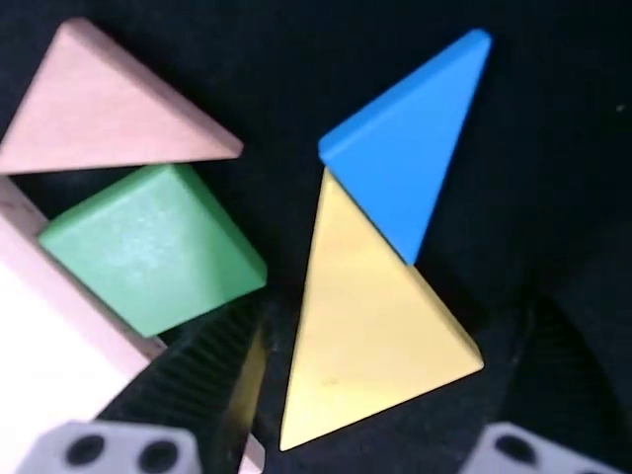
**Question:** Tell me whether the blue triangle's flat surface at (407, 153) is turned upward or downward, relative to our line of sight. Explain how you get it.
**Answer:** Normal (right, down, forward): x=0.04, y=0.60, z=-0.80
Result: down

